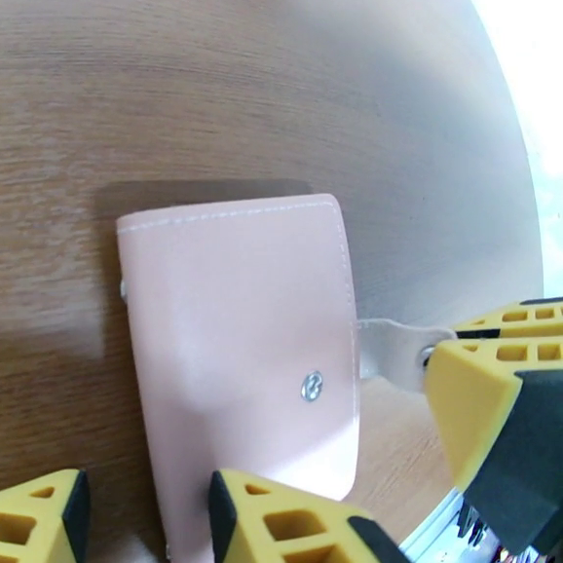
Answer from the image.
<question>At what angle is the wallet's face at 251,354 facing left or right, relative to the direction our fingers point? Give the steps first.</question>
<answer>Normal (right, down, forward): x=0.62, y=-0.02, z=-0.78
Fingers: x=-0.27, y=-0.47, z=0.84
Result: 23 deg right</answer>
